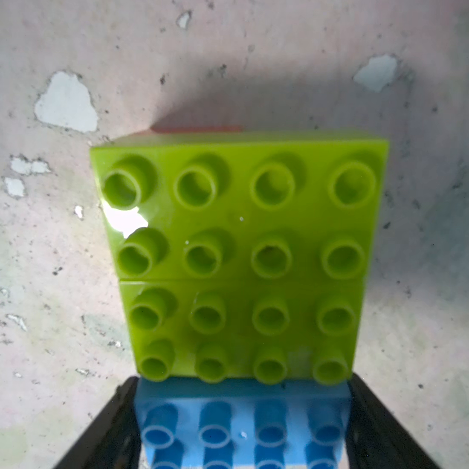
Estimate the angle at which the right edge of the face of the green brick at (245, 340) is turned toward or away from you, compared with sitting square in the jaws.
toward me by 1°
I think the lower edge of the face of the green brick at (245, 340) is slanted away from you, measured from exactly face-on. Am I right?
yes
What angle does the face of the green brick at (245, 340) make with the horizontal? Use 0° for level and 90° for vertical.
2°
